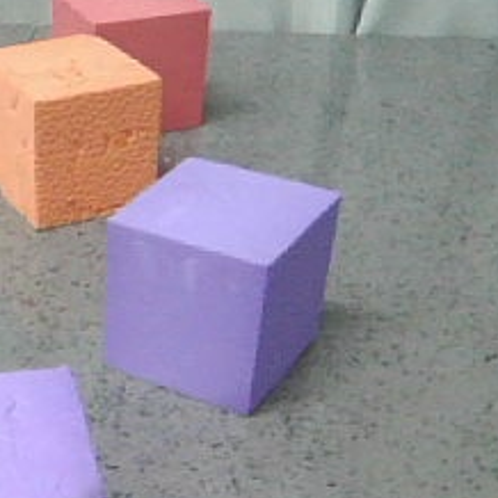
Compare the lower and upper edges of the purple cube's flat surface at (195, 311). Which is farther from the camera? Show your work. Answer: Normal (right, down, forward): x=-0.43, y=0.41, z=-0.81
Result: lower
